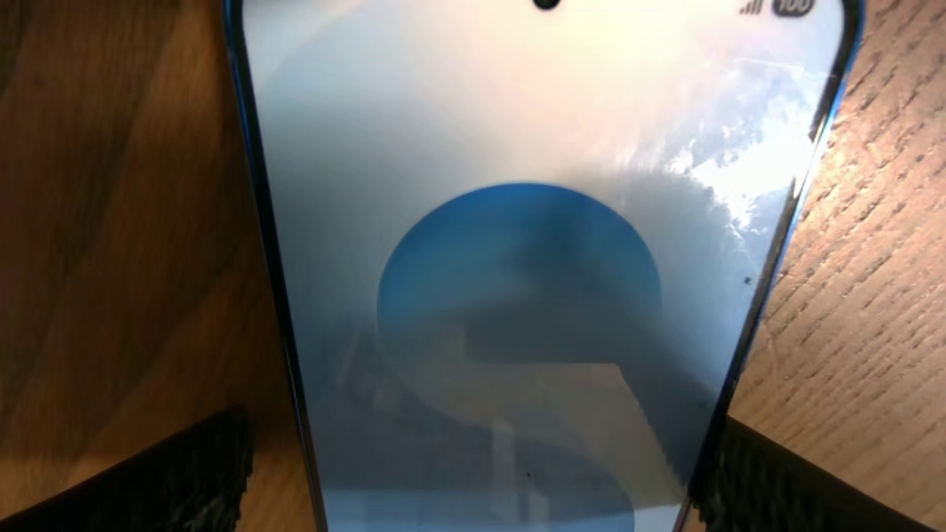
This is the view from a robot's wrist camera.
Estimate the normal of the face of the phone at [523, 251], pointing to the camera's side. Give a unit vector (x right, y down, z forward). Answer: x=0.01, y=0.40, z=-0.91
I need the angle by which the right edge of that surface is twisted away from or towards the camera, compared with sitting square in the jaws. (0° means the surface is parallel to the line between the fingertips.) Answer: Away from the camera by 1 degree.
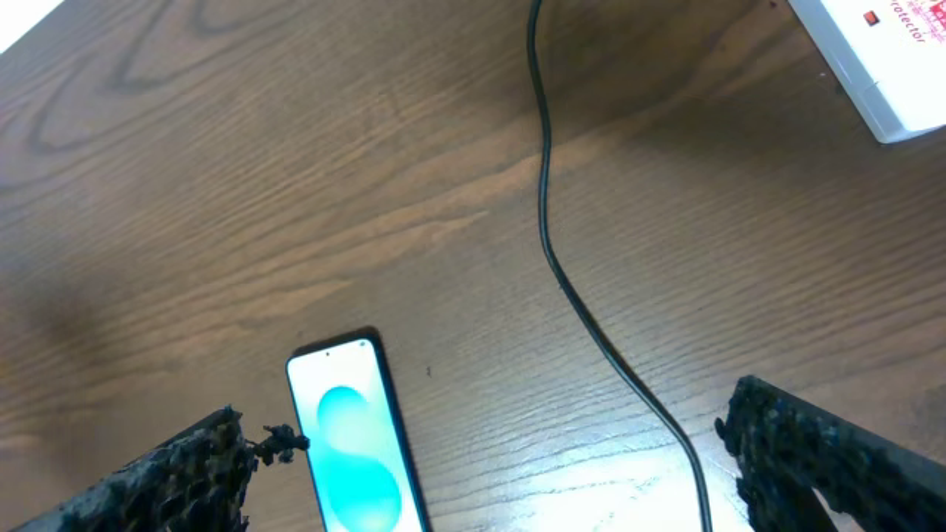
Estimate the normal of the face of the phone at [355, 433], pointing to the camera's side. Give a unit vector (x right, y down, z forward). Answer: x=-0.27, y=-0.03, z=-0.96
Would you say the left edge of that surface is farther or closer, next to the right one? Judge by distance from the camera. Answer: Farther.
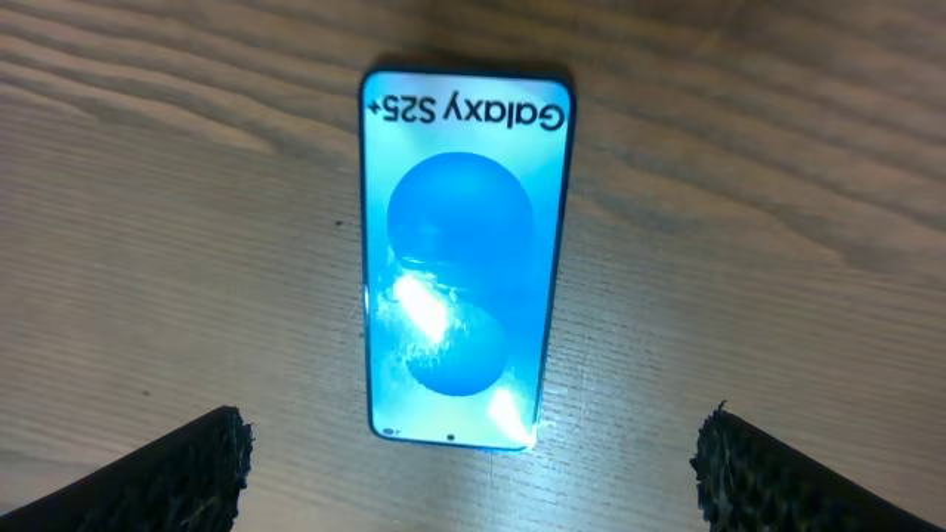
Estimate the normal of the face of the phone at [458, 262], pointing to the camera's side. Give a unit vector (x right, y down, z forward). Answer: x=-0.08, y=0.35, z=-0.93
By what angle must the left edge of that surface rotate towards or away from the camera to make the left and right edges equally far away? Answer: Turn it towards the camera by 7 degrees.
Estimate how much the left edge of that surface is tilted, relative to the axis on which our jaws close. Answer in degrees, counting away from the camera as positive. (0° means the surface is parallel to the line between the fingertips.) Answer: 4
